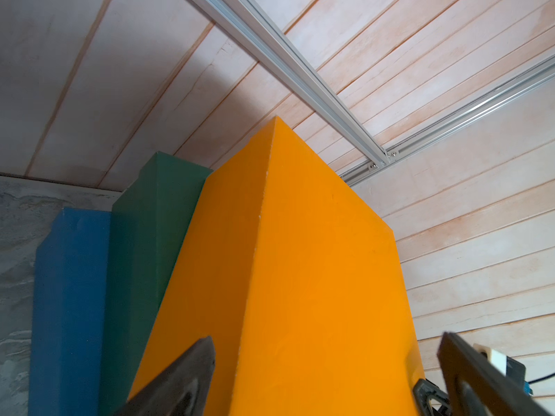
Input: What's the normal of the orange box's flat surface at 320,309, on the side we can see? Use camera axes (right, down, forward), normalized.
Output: x=0.66, y=-0.38, z=-0.65
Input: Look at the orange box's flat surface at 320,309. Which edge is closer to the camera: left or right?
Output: left
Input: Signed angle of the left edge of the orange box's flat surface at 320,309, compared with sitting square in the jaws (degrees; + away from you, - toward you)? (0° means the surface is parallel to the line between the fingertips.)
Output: -52
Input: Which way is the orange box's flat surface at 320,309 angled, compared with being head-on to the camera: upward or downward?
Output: up
